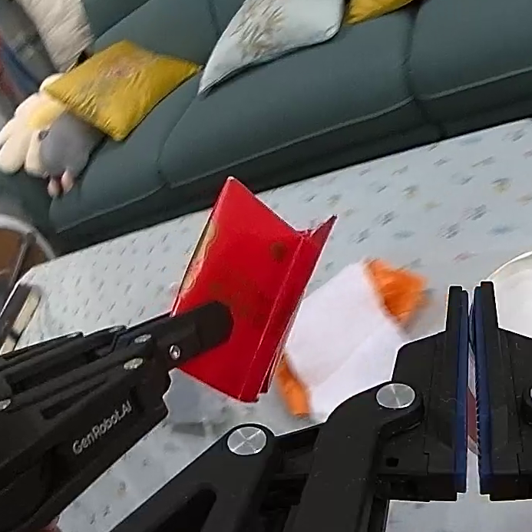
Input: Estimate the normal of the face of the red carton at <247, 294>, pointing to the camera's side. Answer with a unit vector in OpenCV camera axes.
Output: x=0.12, y=-0.04, z=-0.99
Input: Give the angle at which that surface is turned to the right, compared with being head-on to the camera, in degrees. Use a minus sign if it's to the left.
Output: 5
